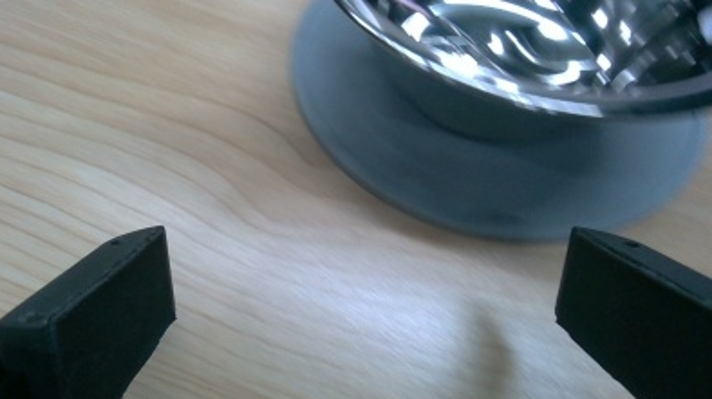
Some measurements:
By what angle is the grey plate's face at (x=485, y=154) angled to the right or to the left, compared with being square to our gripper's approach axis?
0 degrees

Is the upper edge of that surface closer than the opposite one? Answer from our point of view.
No

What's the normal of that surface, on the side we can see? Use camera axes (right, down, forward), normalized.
(0.07, -0.49, -0.87)

